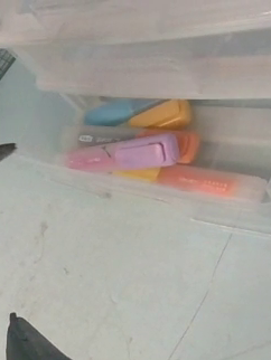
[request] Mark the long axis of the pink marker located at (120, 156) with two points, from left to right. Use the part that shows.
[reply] (66, 162) and (178, 149)
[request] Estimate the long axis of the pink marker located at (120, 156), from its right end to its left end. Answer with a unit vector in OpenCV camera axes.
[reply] [-0.79, 0.03, 0.61]
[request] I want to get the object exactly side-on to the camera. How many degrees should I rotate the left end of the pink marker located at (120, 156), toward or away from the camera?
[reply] Turn it 40 degrees toward the camera.
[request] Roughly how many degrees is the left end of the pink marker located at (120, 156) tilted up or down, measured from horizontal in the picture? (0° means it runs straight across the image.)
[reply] 6 degrees down.
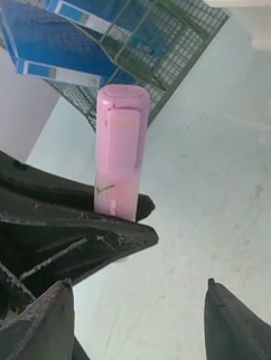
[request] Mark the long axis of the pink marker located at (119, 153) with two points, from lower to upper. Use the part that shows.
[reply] (115, 219) and (124, 85)
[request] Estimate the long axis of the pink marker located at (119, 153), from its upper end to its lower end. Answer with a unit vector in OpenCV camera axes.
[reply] [-0.07, 0.73, 0.68]
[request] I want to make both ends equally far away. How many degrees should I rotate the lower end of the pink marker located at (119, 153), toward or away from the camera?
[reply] Turn it 41 degrees toward the camera.
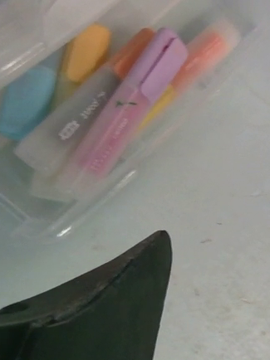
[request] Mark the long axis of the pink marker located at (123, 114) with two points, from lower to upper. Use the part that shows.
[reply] (69, 194) and (177, 35)
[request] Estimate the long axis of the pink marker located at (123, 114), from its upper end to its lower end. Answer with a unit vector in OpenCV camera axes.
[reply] [-0.54, 0.84, 0.03]
